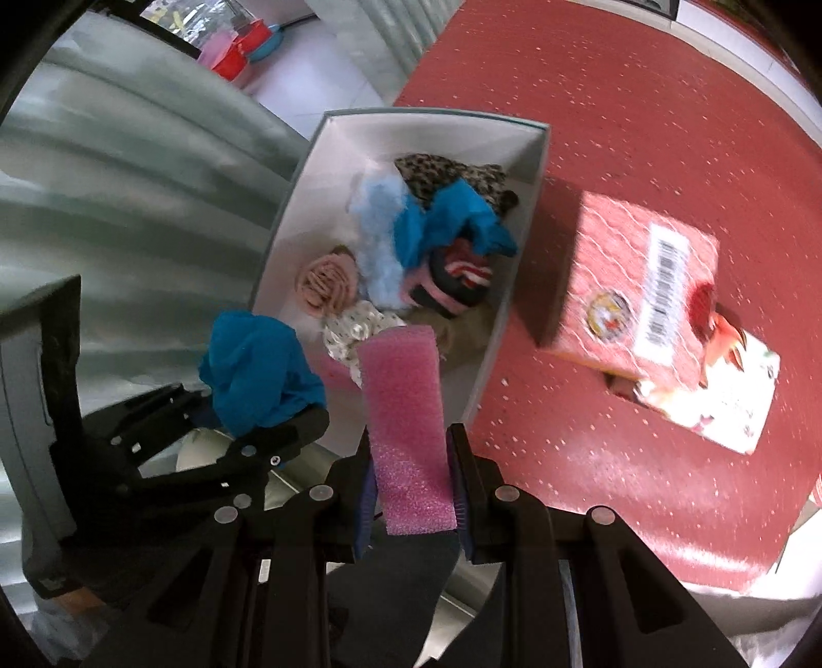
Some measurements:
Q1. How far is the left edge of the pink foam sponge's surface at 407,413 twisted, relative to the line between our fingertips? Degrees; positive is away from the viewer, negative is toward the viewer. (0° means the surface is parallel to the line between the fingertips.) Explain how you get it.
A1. Normal (right, down, forward): (-0.10, 0.06, -0.99)
Line between the fingertips: (1.00, 0.00, -0.01)
Result: 5

